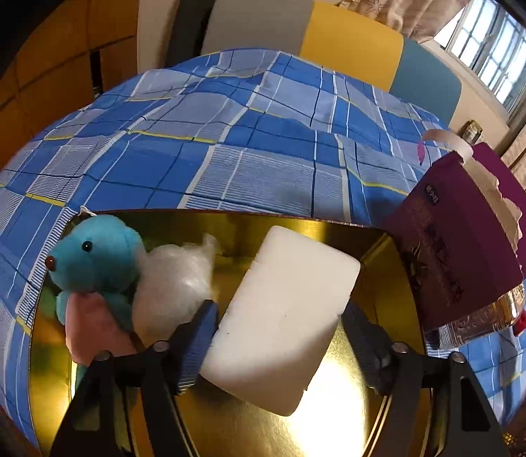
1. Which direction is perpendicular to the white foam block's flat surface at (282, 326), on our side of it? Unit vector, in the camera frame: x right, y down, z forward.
[0.00, -0.43, -0.90]
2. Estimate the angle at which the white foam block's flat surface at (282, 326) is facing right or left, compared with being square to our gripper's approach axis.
Right by 4°
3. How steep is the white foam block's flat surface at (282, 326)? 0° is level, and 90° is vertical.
13°
